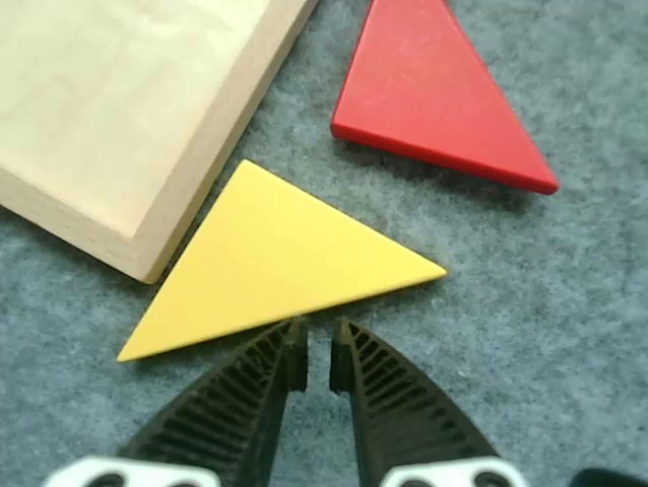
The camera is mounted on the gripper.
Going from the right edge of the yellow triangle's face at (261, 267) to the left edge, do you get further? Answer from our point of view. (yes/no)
yes
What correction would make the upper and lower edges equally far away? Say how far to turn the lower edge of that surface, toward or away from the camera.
turn it 8° away from the camera
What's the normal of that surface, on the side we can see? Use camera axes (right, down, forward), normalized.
x=-0.07, y=-0.18, z=-0.98
